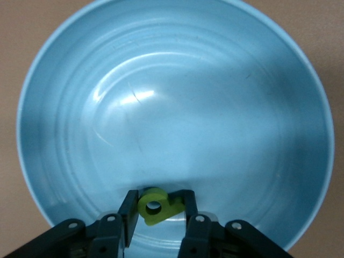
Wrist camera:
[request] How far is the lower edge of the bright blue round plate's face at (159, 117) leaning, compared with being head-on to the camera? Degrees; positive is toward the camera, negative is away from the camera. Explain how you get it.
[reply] Normal (right, down, forward): (-0.14, 0.22, -0.97)
Result: -10
